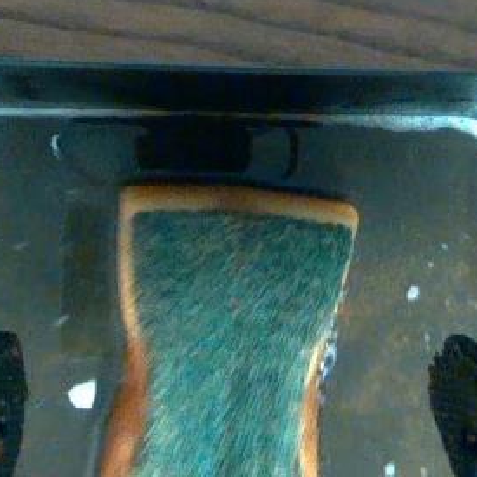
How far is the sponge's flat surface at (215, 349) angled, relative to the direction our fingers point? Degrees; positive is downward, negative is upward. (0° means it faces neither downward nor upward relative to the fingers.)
-24
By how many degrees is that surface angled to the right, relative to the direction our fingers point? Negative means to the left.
4
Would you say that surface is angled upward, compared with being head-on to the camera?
No.
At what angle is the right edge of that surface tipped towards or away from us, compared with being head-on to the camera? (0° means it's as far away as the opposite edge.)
Away from us by 3°.
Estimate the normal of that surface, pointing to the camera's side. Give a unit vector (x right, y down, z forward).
(0.08, 0.17, -0.98)
